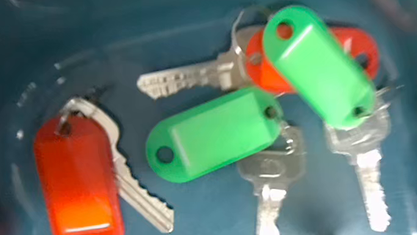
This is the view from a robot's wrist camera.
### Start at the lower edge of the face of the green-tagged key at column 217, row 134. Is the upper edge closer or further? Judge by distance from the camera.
closer

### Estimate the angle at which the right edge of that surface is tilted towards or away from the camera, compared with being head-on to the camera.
towards by 7 deg

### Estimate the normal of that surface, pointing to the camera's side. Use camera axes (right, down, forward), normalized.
(-0.14, 0.13, -0.98)

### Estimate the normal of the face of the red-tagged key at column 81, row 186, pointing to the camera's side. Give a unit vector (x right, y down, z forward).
(-0.07, 0.16, -0.98)

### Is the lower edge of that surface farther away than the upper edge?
yes

